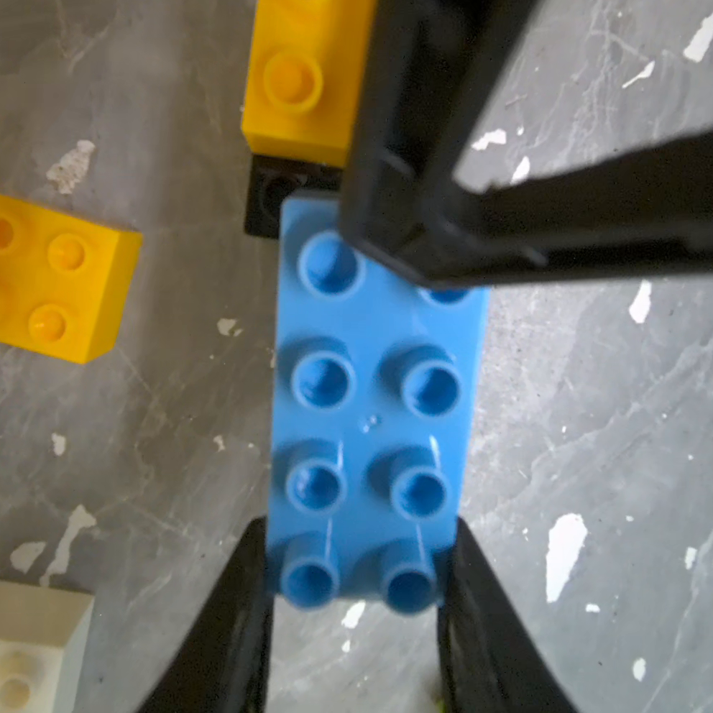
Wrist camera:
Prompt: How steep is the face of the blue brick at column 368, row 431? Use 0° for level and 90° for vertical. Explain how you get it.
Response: Normal (right, down, forward): [0.04, 0.32, -0.95]
Up: [0.13, 0.20, -0.97]
Result: 9°

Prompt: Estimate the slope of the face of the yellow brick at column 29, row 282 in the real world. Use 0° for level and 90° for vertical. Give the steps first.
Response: Normal (right, down, forward): [0.12, 0.22, -0.97]
Up: [0.13, 0.20, -0.97]
Result: 2°

